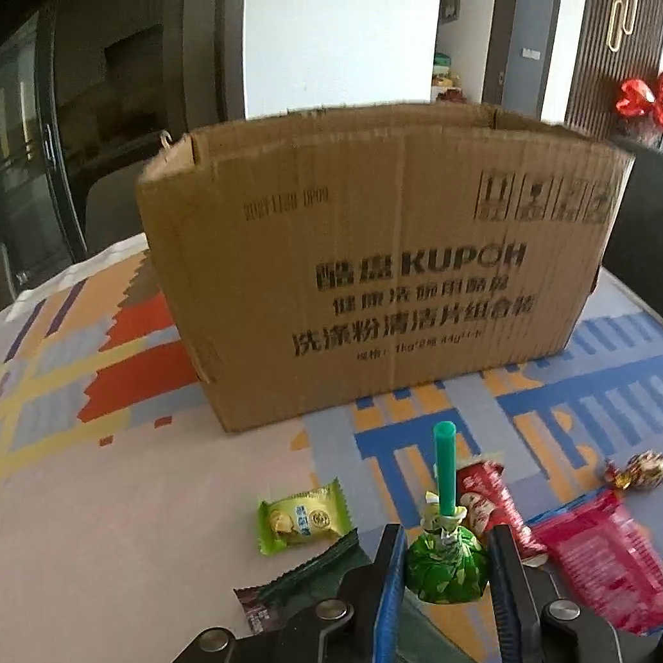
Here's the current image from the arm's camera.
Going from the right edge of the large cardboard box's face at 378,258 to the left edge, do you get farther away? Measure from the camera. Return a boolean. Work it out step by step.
Normal (right, down, forward): (0.19, 0.60, -0.78)
Result: false
